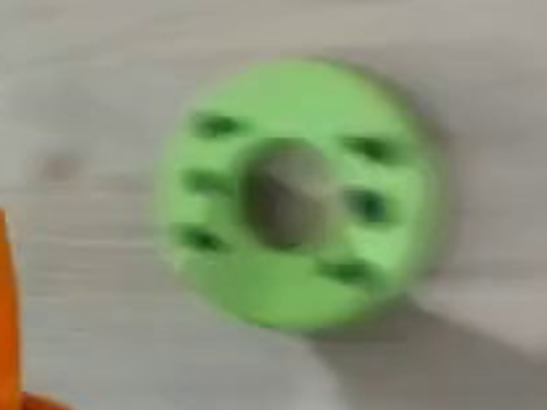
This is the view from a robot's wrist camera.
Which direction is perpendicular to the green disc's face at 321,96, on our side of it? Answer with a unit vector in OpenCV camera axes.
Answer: x=-0.33, y=-0.03, z=-0.94
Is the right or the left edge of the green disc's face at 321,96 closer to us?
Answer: right
